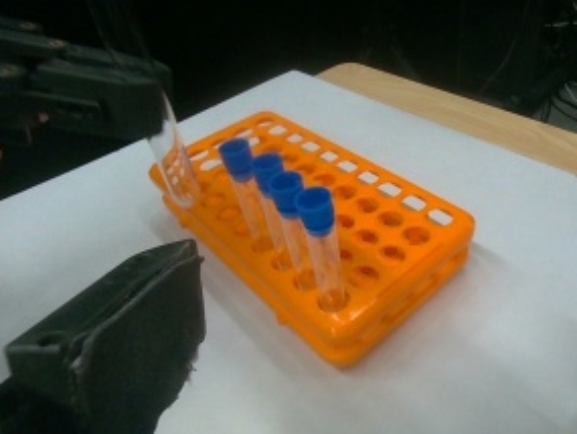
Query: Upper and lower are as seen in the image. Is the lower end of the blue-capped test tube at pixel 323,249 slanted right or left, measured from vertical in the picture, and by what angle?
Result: 10 degrees right
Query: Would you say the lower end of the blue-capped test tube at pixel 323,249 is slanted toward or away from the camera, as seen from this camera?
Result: away
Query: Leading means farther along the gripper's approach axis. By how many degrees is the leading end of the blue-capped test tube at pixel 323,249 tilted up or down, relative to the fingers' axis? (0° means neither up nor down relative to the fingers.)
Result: 60 degrees down
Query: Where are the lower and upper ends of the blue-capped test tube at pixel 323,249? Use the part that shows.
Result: 334,311 and 313,187
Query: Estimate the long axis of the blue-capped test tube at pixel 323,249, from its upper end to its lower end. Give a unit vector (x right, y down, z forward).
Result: [0.17, 0.71, 0.69]
